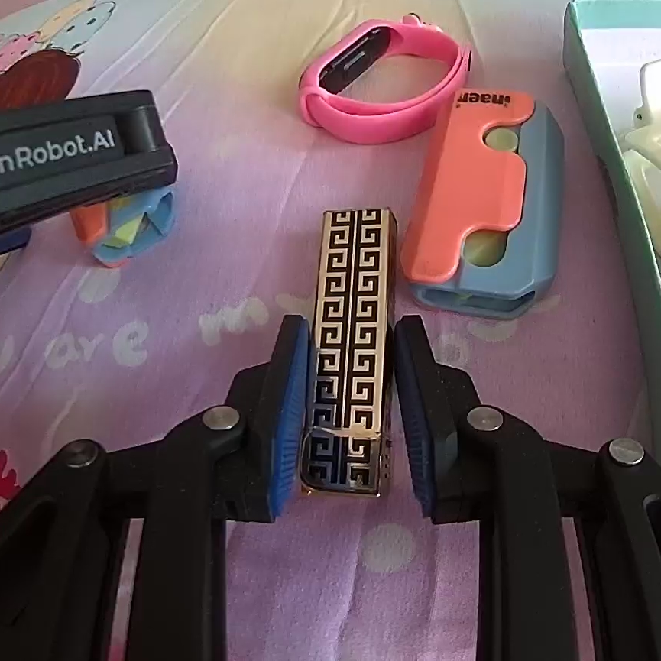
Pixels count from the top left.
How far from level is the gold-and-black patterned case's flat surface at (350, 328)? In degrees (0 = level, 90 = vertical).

4°

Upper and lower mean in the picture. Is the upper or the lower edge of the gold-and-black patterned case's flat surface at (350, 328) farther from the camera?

Upper

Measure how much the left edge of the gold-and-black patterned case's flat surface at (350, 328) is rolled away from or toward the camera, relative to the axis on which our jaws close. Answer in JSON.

{"direction": "away", "degrees": 12}

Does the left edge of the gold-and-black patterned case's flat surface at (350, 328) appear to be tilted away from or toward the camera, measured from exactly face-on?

Away

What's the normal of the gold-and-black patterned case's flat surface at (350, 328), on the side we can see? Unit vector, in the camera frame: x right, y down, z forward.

x=-0.23, y=-0.39, z=-0.89

